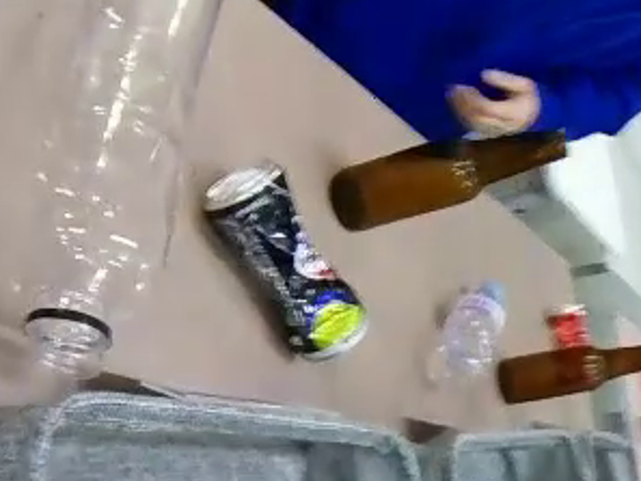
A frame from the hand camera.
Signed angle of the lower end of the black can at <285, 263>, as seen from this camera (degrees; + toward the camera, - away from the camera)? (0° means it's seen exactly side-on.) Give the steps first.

Ends: lower <344, 352>; upper <228, 173>
Axis, upper to lower (right, down, forward): [0.48, 0.78, 0.42]
Result: -25

